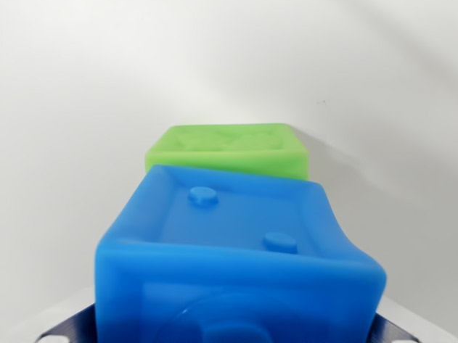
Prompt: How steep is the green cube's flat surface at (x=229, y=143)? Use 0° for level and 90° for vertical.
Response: 88°

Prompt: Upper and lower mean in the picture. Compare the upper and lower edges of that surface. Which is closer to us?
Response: Lower

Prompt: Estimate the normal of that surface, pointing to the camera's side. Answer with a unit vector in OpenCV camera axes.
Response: x=-0.03, y=-0.95, z=-0.31

